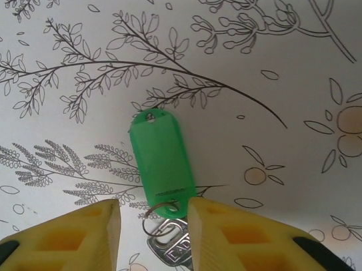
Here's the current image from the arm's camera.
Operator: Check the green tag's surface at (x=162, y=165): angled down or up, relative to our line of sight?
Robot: down
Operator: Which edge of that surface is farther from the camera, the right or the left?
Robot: left
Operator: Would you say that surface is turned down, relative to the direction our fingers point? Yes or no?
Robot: no
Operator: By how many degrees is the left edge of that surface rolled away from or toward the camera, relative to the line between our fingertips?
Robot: 11 degrees away
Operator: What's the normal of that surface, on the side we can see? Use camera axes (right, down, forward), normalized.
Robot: x=-0.08, y=0.21, z=-0.97
